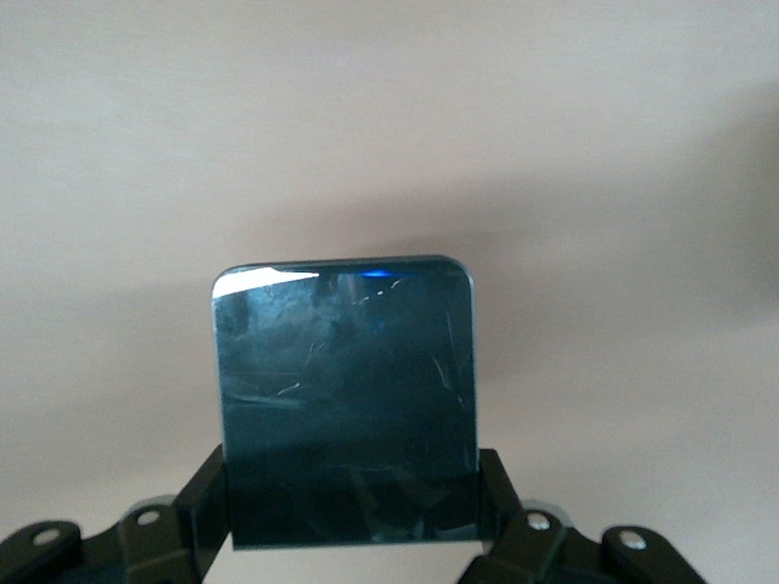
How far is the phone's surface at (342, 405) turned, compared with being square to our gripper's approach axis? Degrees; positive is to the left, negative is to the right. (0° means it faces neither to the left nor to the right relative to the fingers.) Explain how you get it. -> Normal (right, down, forward): [-0.03, 0.04, -1.00]
Fingers: [0.00, -0.11, 0.99]
Result: 2
